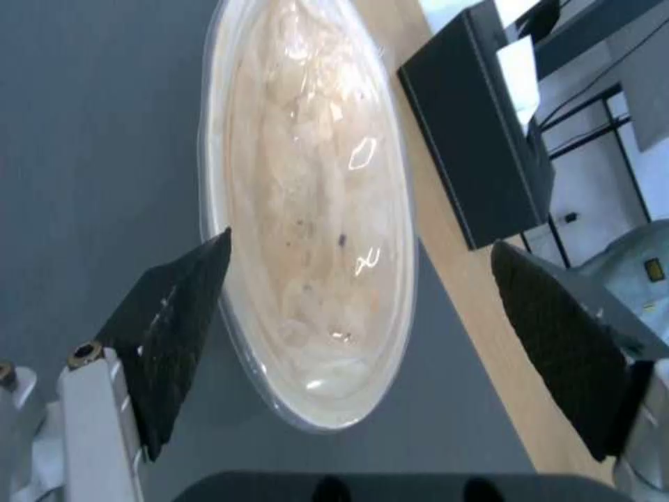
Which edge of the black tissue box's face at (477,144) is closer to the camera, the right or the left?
right
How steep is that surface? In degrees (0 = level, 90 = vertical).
89°
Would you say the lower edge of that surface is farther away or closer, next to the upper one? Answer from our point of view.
farther away
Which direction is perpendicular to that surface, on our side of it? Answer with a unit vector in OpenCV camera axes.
[-0.53, 0.48, -0.70]
